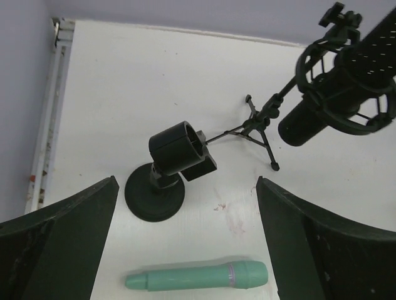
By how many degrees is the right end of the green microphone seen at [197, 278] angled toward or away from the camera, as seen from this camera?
6° away

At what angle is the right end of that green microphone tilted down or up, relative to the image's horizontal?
4° up

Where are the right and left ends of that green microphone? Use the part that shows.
[267, 273] and [125, 283]

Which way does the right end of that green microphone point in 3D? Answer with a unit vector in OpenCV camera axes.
x=0.99, y=-0.01, z=0.12

